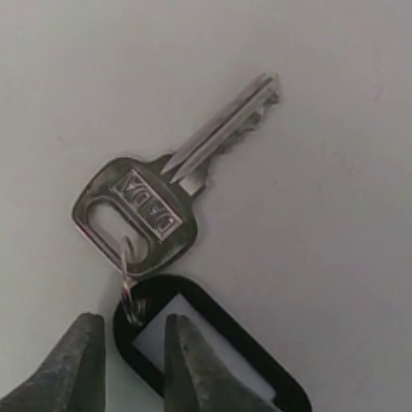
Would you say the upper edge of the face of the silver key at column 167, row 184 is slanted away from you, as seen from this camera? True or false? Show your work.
Normal (right, down, forward): (0.11, -0.18, -0.98)
Result: true
